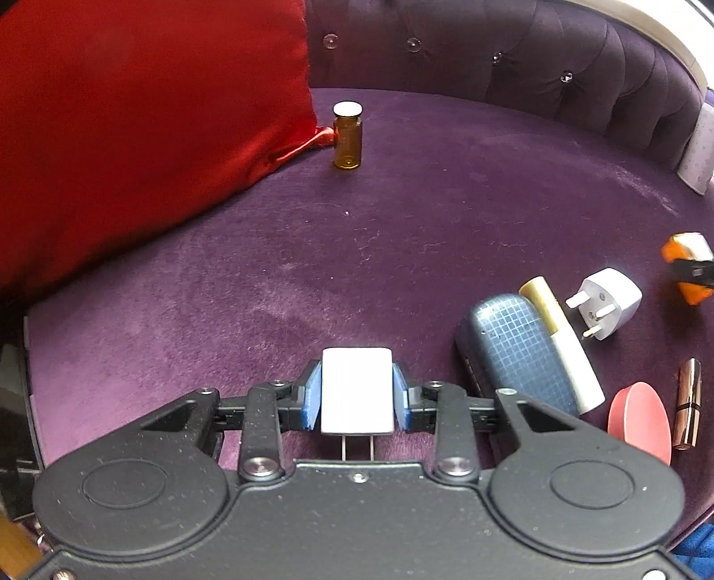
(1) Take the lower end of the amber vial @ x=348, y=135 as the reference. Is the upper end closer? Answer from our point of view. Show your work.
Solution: Ends: upper x=349, y=101; lower x=347, y=169
Axis, lower to upper (right, down, forward): x=0.03, y=-0.58, z=-0.81
Result: Yes
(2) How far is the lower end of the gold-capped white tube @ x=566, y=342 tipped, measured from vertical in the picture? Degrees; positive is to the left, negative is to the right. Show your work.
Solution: Ends: lower x=595, y=407; upper x=532, y=279
Result: -26
